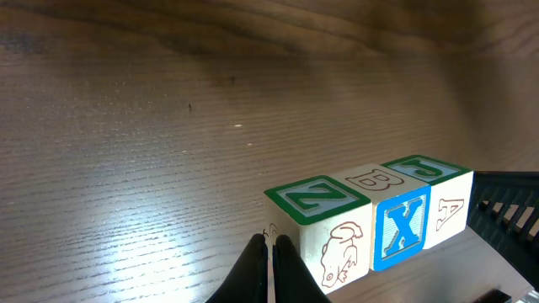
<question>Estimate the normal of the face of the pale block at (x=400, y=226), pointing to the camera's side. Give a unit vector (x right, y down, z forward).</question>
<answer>(0.41, 0.20, -0.89)</answer>
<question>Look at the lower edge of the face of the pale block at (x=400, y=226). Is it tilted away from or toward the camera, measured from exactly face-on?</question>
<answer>away from the camera</answer>
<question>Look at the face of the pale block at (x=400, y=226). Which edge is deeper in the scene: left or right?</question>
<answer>the right edge</answer>
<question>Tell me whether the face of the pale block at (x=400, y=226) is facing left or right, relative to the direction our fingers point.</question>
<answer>right</answer>
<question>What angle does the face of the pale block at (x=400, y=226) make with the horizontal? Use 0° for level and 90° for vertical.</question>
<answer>2 degrees</answer>
